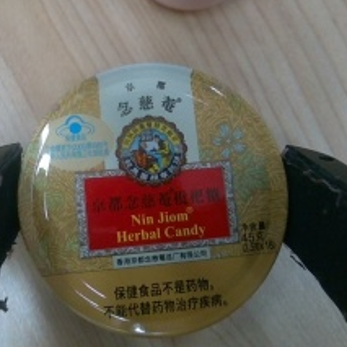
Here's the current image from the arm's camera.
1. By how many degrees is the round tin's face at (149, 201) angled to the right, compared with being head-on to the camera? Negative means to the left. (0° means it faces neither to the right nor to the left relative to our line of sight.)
8
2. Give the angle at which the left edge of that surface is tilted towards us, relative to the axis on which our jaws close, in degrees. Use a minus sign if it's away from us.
1
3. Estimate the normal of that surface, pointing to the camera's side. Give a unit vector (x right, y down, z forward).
x=0.20, y=0.00, z=-0.98
